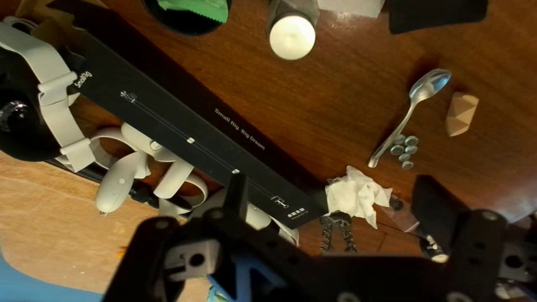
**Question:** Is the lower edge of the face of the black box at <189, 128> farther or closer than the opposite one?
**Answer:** farther

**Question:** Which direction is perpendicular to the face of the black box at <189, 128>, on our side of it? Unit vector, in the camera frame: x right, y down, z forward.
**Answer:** (-0.02, 0.68, -0.73)

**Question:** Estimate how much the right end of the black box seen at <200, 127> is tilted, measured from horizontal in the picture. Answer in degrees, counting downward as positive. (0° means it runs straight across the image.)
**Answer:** 37

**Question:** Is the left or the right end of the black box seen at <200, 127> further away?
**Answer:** right

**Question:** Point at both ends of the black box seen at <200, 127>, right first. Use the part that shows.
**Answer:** <322, 218> and <44, 10>

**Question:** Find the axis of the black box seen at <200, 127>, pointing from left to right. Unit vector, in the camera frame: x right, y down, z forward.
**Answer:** (0.68, 0.55, 0.47)

